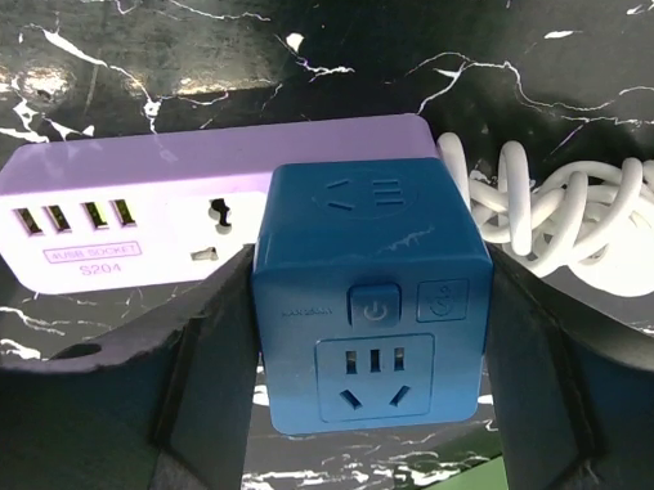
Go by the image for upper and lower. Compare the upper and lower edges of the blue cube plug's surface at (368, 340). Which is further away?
Lower
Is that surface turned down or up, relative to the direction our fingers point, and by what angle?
Up by 26°
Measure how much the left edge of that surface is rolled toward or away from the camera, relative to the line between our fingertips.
Toward by 7°
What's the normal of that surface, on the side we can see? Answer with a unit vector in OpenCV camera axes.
(0.03, 0.49, -0.87)
